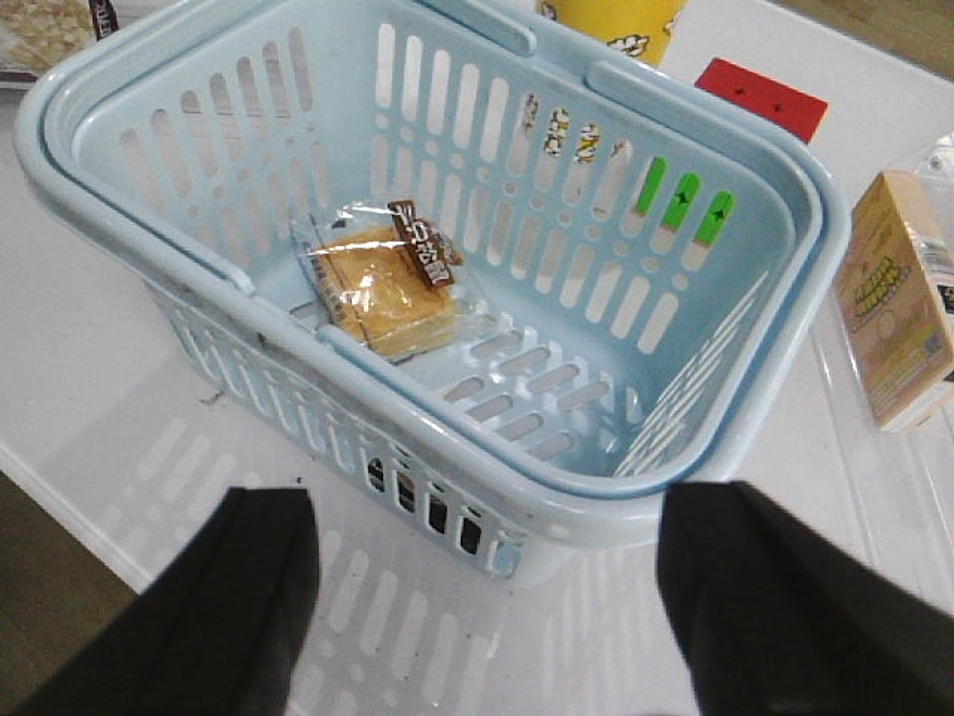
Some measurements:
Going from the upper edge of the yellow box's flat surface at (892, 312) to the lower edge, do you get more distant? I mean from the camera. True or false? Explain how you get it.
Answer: Normal (right, down, forward): (-0.99, -0.11, -0.09)
Result: False
